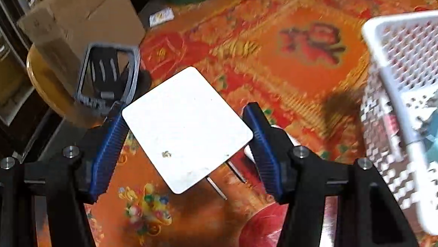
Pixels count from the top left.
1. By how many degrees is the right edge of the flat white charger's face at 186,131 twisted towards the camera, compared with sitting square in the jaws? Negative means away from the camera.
0
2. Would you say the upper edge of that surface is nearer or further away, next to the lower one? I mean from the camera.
Further away
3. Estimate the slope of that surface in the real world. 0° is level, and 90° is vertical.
25 degrees
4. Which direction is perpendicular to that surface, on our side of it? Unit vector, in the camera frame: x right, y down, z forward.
[0.13, -0.33, -0.93]
